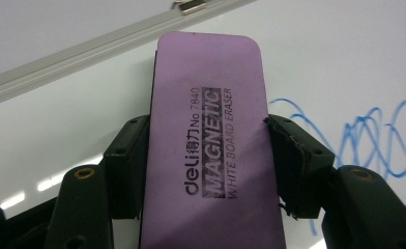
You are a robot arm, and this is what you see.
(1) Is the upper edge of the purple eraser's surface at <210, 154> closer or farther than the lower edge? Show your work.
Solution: Normal (right, down, forward): (0.12, -0.34, -0.93)
Result: farther
